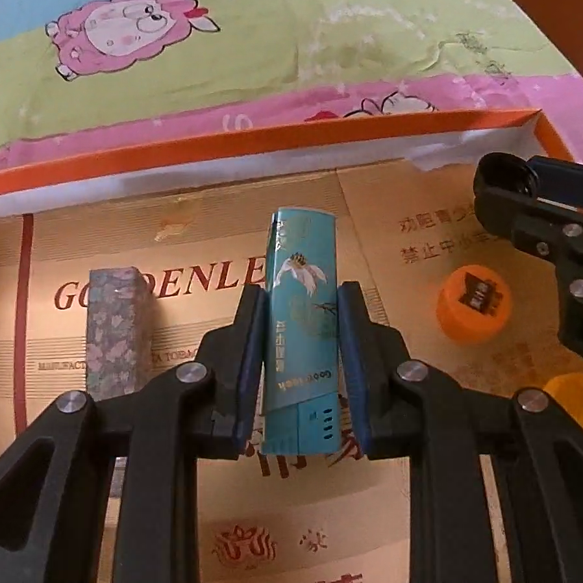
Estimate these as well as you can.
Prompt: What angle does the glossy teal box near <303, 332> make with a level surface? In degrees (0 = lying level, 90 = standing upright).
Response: 3 degrees

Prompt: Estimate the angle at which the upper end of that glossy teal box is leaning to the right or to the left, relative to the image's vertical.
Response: 1 degree right

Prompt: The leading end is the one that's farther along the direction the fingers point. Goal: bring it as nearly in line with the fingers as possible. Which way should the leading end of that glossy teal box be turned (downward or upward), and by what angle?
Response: turn it 38 degrees down

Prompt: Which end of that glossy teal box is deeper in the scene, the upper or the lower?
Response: upper

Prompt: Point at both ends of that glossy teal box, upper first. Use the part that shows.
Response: <306, 208> and <299, 455>

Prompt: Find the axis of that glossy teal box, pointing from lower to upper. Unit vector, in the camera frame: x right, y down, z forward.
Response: x=0.04, y=-0.92, z=0.39

